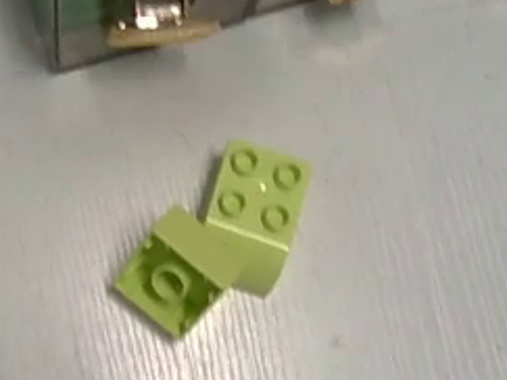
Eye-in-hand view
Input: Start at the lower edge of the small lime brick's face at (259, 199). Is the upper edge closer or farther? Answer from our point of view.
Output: Farther.
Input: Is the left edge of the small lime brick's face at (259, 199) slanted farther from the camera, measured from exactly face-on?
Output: No.
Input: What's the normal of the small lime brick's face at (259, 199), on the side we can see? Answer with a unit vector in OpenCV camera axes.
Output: [0.21, -0.31, -0.93]
